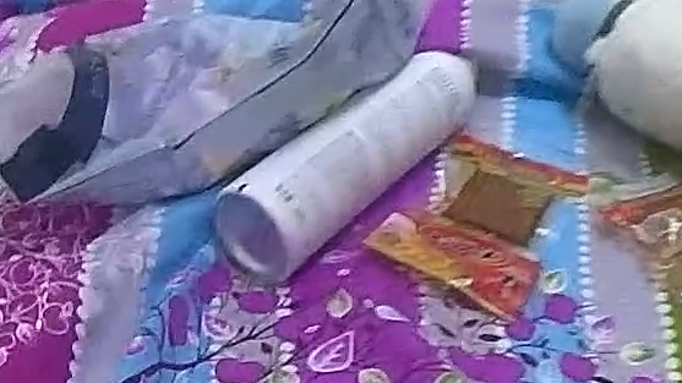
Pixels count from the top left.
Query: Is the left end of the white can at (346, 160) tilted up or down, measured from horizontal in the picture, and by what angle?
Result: Down by 39 deg.
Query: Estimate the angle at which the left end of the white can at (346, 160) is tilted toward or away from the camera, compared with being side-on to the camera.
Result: Toward by 40 deg.
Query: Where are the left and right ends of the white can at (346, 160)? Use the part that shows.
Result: (227, 259) and (469, 66)
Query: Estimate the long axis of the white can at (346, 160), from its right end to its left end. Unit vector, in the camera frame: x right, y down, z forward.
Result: (-0.62, 0.50, -0.61)
